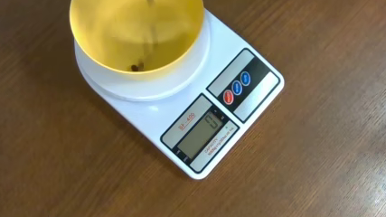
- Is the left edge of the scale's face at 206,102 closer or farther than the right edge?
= closer
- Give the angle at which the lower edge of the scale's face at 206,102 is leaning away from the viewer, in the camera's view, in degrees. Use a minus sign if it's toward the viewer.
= -15
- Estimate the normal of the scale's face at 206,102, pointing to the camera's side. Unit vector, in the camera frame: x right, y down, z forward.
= x=0.10, y=-0.24, z=-0.97
